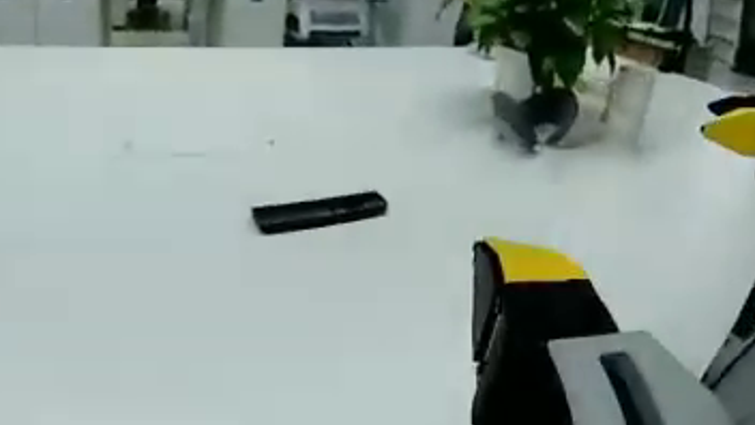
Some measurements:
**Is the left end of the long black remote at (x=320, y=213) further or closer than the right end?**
closer

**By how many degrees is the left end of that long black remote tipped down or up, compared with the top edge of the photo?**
9 degrees down

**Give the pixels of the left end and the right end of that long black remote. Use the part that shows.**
(x=254, y=221) and (x=386, y=201)

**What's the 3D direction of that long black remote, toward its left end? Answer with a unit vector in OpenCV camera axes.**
(-0.84, 0.15, -0.52)

